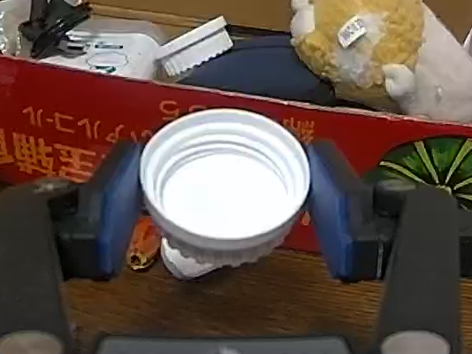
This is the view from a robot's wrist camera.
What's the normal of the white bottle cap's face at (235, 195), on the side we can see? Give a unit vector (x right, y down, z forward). [-0.02, -0.60, -0.80]
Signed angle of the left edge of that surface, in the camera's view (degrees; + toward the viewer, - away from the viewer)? -1
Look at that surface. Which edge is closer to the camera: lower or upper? Lower.
